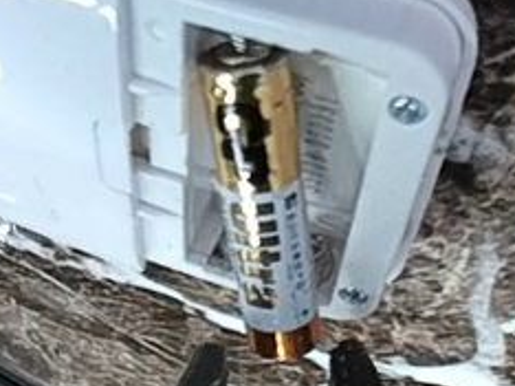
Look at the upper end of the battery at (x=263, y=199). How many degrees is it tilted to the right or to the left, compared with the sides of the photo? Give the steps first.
Ends: upper (x=245, y=38); lower (x=282, y=360)
Result: 7 degrees left
